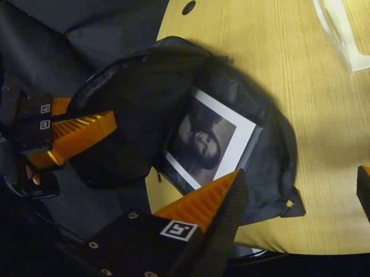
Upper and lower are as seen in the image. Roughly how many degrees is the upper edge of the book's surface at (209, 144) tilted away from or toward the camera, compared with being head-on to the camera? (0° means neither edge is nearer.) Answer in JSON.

{"direction": "none", "degrees": 0}

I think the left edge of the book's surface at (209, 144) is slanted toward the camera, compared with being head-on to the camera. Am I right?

No.

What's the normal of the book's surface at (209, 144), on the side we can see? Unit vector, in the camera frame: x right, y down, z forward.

x=-0.80, y=-0.03, z=-0.60

